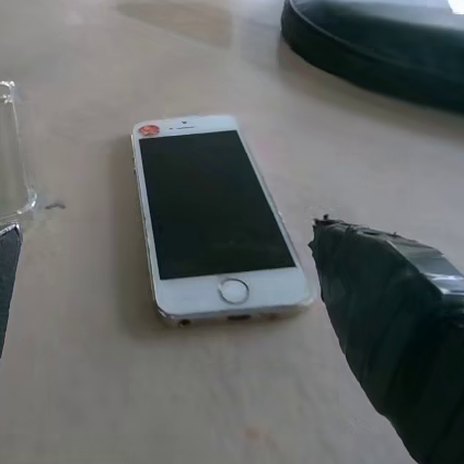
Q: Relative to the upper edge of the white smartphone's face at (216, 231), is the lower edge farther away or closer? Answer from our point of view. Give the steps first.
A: Normal (right, down, forward): x=0.11, y=-0.67, z=-0.74
Result: closer
